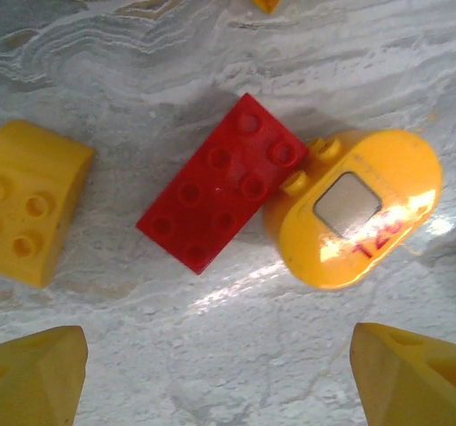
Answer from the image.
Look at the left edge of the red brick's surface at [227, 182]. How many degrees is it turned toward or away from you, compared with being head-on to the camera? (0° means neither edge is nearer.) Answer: toward by 4°
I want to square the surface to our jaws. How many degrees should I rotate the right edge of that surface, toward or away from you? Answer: turn it toward me by 2°
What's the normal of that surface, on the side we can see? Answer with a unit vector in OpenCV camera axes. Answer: x=0.07, y=0.18, z=-0.98
